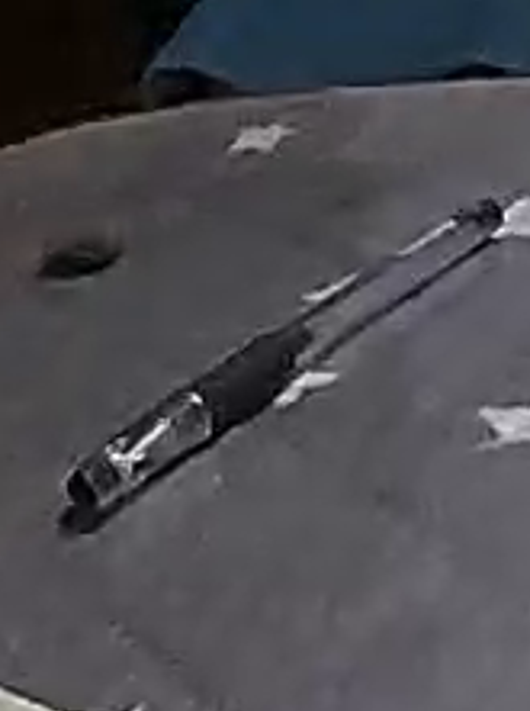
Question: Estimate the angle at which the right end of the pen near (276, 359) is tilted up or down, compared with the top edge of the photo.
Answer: Up by 35 degrees

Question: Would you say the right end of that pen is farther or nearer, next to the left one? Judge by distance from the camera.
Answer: Farther

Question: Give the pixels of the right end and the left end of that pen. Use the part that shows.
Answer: (501, 210) and (57, 516)

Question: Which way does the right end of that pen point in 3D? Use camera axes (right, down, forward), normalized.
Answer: (0.57, -0.36, 0.74)

